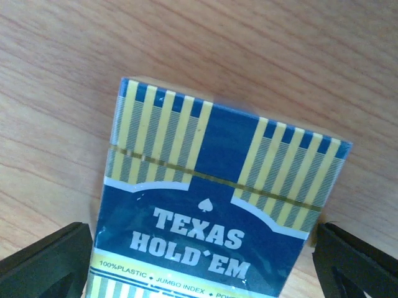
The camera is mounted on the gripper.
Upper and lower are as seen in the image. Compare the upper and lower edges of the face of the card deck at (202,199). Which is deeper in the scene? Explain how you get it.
Normal (right, down, forward): (-0.07, 0.31, -0.95)
Result: the lower edge
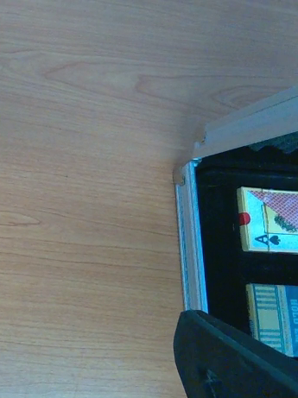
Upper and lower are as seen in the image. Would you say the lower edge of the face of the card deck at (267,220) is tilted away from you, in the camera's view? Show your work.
Normal (right, down, forward): (0.44, -0.22, -0.87)
Result: no
